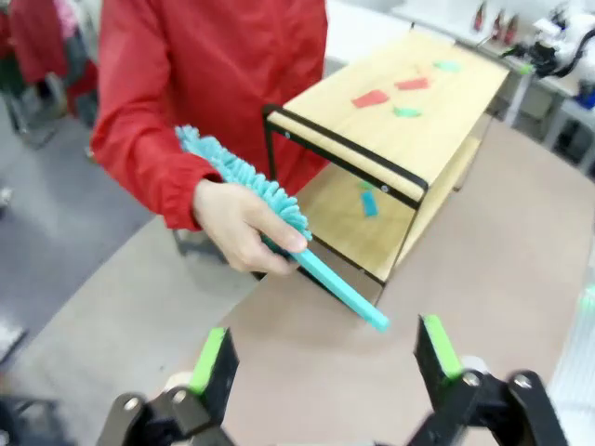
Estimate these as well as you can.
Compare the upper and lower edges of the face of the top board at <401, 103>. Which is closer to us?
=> Lower.
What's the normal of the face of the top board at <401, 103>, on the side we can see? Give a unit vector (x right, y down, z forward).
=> x=-0.04, y=-0.57, z=-0.82
